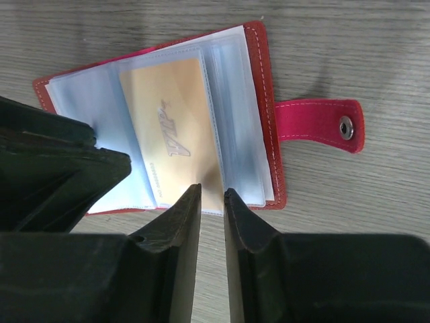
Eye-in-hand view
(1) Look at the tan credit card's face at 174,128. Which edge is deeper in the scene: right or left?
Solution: the left edge
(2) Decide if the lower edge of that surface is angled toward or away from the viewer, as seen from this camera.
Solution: away from the viewer
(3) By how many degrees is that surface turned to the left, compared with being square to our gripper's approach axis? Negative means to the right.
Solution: 22
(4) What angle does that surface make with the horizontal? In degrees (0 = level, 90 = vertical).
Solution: 3°
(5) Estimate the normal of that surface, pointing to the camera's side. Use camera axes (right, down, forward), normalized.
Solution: x=-0.34, y=0.36, z=-0.87
